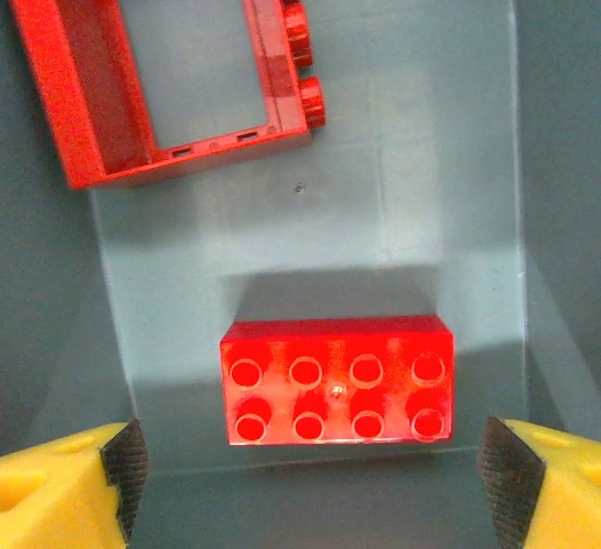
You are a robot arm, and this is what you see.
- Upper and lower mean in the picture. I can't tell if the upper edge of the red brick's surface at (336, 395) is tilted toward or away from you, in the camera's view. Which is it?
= toward
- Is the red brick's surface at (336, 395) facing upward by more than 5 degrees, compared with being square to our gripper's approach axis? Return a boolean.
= true
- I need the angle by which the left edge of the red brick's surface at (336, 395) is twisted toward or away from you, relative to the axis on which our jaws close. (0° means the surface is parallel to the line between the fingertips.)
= away by 3 degrees
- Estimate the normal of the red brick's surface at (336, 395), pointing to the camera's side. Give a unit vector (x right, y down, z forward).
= x=-0.07, y=0.15, z=-0.99
